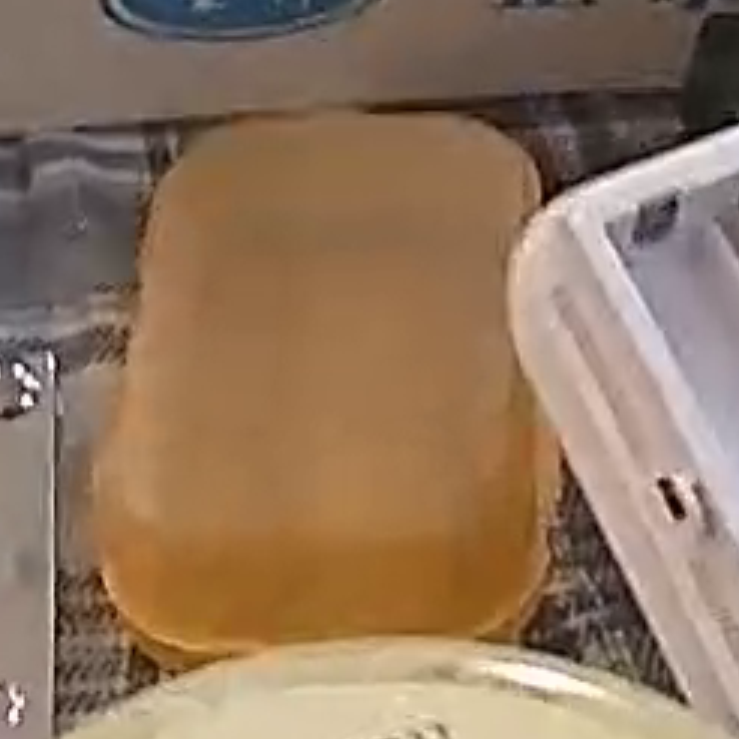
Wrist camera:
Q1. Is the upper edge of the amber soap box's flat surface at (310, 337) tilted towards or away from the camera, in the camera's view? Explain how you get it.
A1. Normal (right, down, forward): [0.04, -0.65, -0.76]
Result: away

